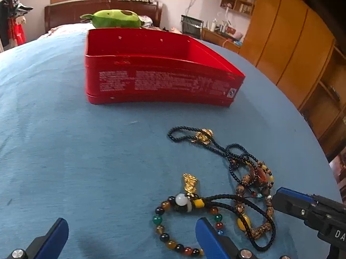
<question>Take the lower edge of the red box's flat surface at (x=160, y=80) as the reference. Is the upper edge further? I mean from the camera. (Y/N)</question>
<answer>N</answer>
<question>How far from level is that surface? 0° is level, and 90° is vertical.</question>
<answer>88°</answer>
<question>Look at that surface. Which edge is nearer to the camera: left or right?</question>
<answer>left</answer>
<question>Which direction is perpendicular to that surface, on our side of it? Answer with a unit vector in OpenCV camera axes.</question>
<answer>x=0.34, y=0.69, z=-0.64</answer>
